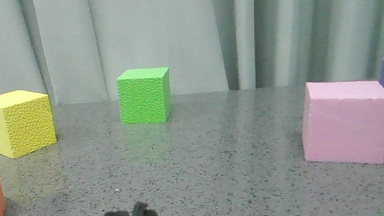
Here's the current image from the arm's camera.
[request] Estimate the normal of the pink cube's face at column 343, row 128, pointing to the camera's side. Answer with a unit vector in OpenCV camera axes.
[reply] (-0.19, 0.28, -0.94)
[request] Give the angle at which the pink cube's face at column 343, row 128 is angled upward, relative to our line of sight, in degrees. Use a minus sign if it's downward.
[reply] -19
